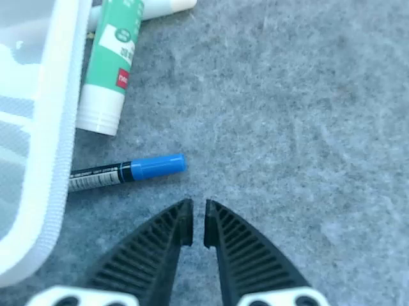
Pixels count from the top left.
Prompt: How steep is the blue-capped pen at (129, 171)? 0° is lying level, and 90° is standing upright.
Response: 2 deg

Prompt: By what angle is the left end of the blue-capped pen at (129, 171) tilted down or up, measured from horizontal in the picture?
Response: Down by 10 deg

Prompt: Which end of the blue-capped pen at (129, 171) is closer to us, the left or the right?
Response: Right

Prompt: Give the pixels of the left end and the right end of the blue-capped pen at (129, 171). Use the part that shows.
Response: (67, 182) and (185, 161)

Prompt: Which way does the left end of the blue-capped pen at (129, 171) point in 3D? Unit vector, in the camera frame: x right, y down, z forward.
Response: (-0.98, 0.18, 0.08)

